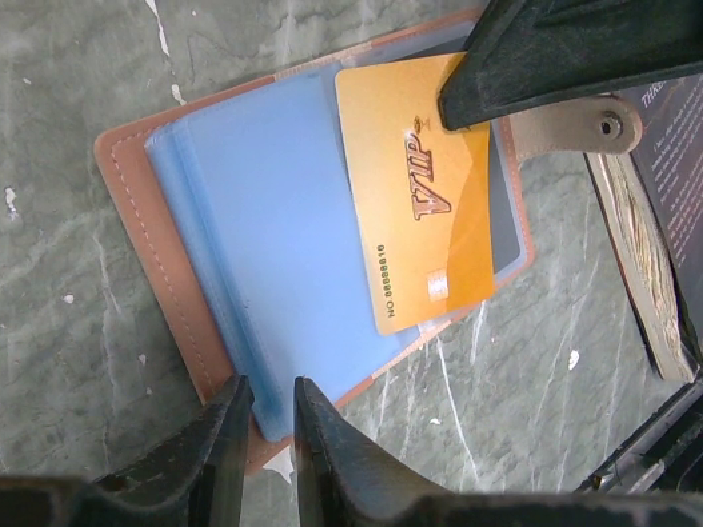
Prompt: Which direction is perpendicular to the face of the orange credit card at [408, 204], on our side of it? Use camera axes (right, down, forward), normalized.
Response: [0.59, 0.07, -0.80]

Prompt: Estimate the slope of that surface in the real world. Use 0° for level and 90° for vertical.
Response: 5 degrees.

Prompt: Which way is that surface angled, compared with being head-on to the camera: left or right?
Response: Right.

